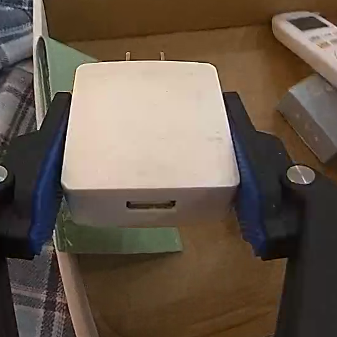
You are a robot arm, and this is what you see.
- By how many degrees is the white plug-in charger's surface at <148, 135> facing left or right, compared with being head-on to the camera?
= right by 1°
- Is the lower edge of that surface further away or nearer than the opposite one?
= nearer
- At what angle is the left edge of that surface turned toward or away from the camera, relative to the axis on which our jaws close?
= 0°
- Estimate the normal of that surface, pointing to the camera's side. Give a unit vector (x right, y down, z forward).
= (0.05, -0.56, -0.83)
